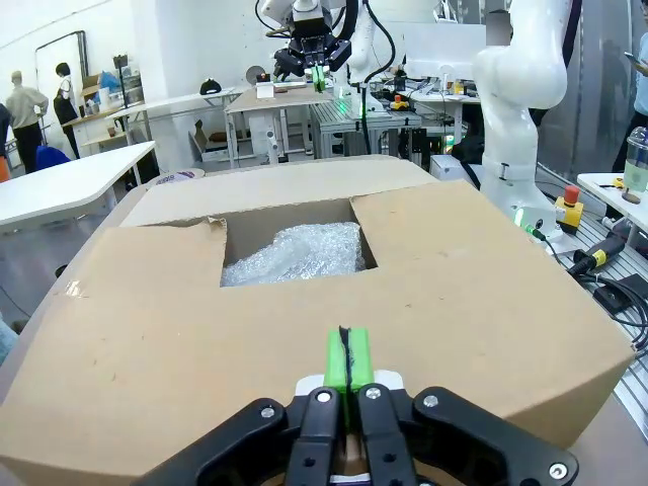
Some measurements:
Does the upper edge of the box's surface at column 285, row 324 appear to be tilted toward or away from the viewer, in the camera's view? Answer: Away.
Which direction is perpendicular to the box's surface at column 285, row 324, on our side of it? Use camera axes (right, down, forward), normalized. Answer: x=-0.06, y=-0.87, z=-0.49
